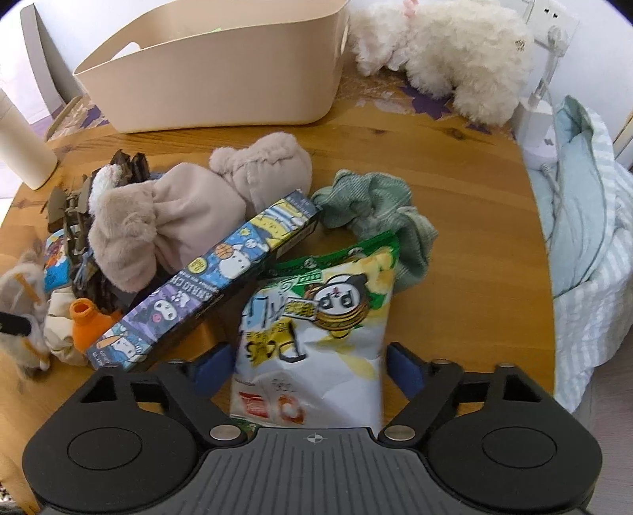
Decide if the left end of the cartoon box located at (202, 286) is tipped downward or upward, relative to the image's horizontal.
Down.
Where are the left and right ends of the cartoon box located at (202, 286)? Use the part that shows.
(100, 375) and (313, 203)
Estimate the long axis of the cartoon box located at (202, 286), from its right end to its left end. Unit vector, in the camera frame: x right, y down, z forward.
x=-0.69, y=0.58, z=-0.43
